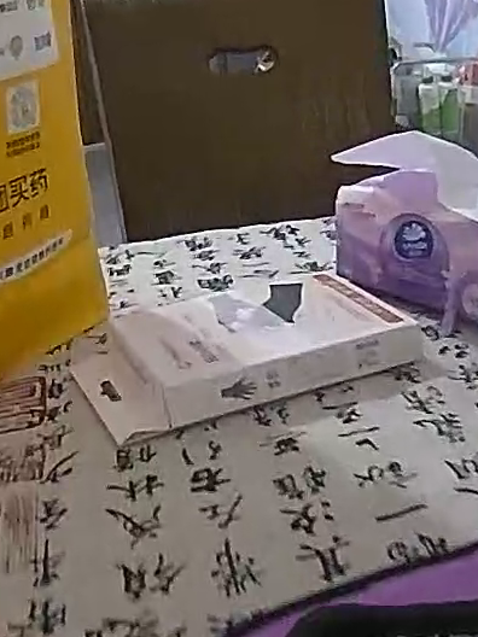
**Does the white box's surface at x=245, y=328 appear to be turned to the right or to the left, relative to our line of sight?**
left

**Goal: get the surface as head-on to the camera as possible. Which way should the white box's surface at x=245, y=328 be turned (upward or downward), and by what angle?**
turn it 66° down

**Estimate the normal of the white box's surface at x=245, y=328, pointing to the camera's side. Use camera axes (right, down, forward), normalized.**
[-0.08, -0.92, -0.39]

